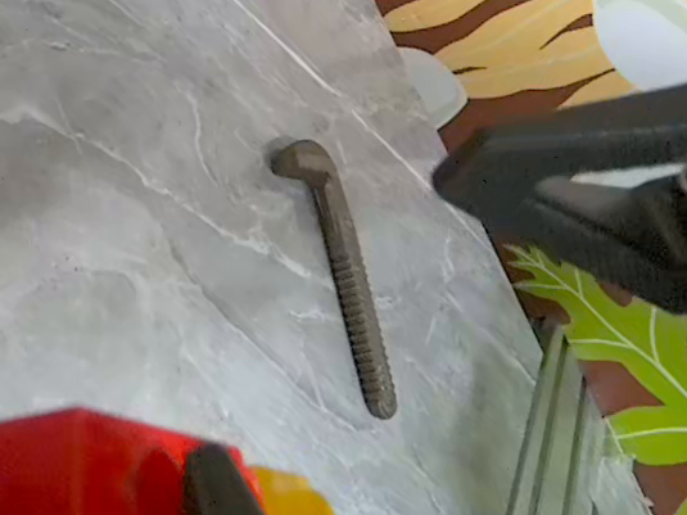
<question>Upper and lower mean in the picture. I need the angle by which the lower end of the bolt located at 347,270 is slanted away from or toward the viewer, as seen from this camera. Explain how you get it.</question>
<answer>Ends: lower 385,418; upper 313,135
Axis, upper to lower (right, down, forward): (0.22, 0.97, -0.06)
Result: Toward by 3 degrees.</answer>
